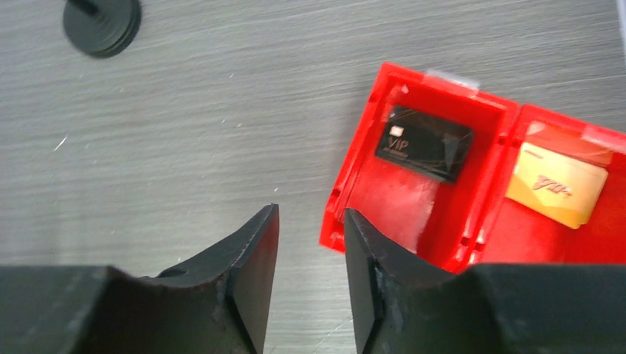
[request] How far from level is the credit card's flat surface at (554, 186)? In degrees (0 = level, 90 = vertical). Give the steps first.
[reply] Normal (right, down, forward): x=-0.19, y=-0.05, z=-0.98
Up: x=-0.18, y=-0.10, z=-0.98
Result: 3 degrees.
